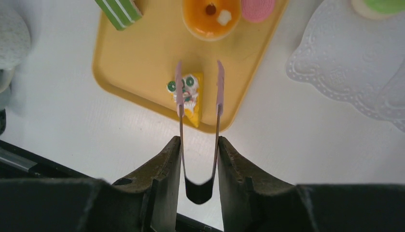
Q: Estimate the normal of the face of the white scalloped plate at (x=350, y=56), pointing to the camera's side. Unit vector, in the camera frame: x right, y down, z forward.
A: (-0.13, 0.34, -0.93)
